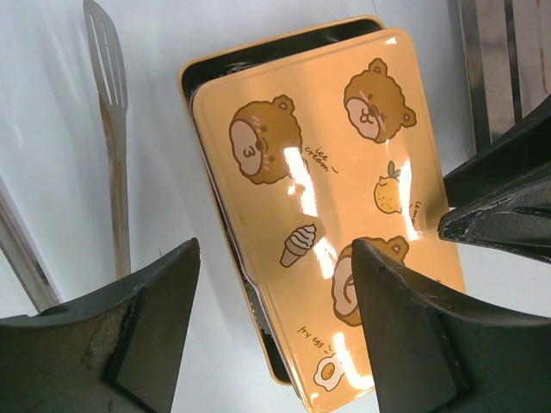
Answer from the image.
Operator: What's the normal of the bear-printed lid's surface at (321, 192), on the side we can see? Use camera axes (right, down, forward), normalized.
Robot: x=0.16, y=0.12, z=-0.98
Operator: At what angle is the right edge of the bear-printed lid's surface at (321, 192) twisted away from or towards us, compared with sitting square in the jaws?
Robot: 10 degrees away
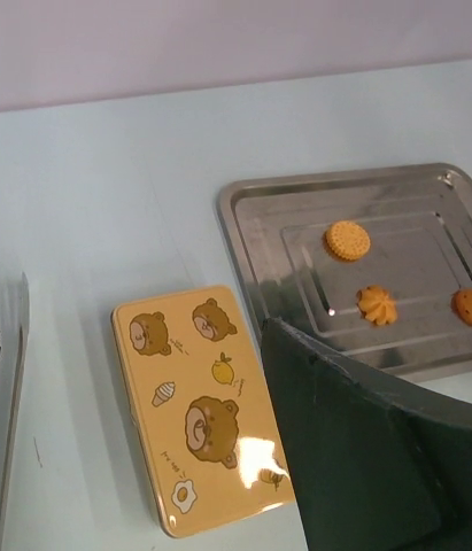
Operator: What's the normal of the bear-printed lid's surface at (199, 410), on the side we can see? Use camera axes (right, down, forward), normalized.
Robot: x=0.34, y=-0.42, z=-0.84
